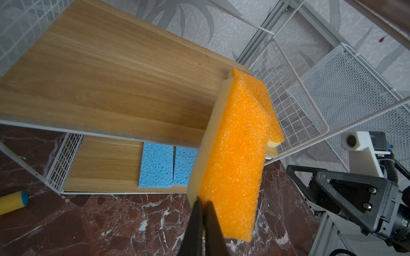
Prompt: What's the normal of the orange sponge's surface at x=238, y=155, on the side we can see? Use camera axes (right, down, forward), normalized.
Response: (0.59, -0.15, -0.79)

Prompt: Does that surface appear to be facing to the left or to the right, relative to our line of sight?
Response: Right.

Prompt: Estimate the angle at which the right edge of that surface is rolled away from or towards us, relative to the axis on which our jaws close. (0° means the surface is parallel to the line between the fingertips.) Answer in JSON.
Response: {"direction": "away", "degrees": 36}

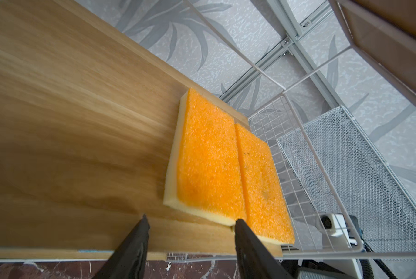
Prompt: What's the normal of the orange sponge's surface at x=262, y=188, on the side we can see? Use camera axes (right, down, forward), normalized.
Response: (0.66, -0.46, -0.59)

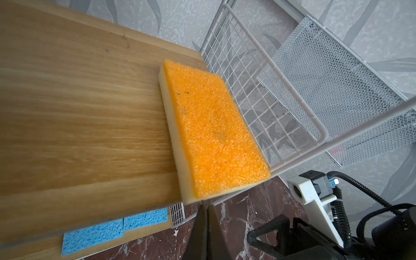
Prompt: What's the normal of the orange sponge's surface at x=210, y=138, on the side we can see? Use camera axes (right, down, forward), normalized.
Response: (0.45, -0.56, -0.70)

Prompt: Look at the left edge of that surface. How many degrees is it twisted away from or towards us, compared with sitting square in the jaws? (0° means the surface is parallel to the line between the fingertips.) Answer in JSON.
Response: {"direction": "towards", "degrees": 26}

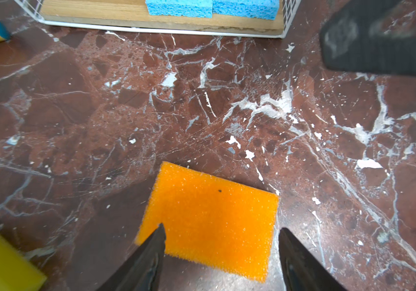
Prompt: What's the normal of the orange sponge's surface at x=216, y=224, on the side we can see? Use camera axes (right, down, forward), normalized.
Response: (-0.03, -0.19, -0.98)

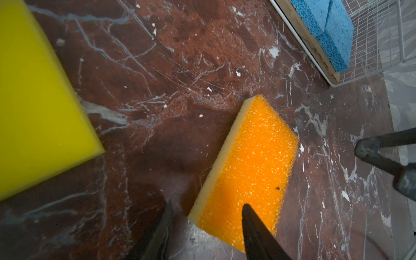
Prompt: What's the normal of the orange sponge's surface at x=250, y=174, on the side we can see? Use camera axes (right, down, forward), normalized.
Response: (0.48, -0.16, -0.86)

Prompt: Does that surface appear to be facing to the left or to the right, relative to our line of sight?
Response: Right.

